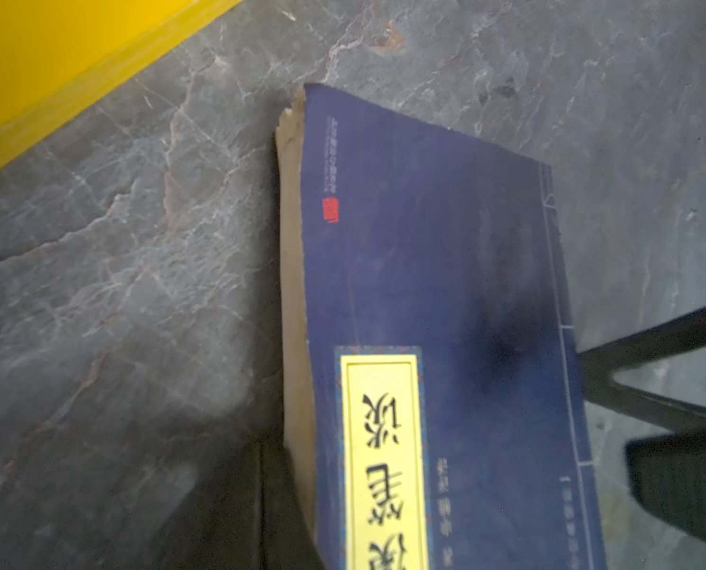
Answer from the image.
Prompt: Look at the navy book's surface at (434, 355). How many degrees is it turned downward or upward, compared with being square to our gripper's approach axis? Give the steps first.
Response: Normal (right, down, forward): (0.61, -0.14, -0.78)
Fingers: (-0.27, -0.46, 0.85)
Result: upward by 36°

